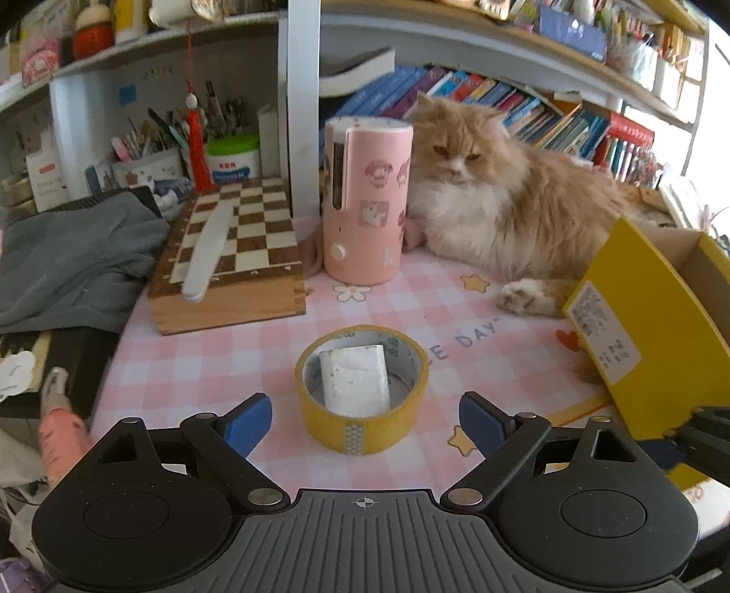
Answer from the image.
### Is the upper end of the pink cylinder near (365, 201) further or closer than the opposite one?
Closer

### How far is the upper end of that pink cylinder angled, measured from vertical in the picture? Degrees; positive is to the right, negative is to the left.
3

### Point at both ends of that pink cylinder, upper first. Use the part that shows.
(370, 117) and (361, 285)

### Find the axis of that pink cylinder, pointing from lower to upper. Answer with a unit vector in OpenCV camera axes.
(0.04, -0.79, -0.61)

